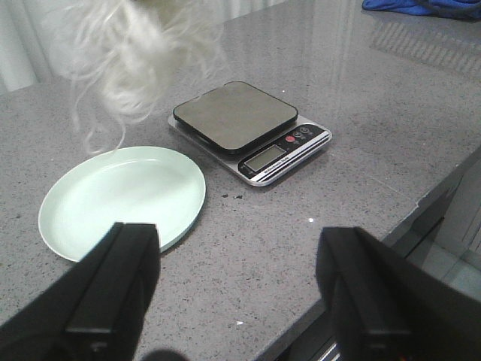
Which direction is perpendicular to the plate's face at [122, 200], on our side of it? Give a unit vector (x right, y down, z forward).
x=-0.05, y=-0.72, z=-0.69
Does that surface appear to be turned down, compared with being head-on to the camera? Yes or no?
no
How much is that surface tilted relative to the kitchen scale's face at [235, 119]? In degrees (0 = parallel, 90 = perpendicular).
2 degrees
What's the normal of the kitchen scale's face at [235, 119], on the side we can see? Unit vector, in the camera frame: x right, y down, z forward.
x=-0.03, y=-0.74, z=-0.67
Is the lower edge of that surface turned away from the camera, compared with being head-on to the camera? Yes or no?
no
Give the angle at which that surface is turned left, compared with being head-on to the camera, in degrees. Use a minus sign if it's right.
4
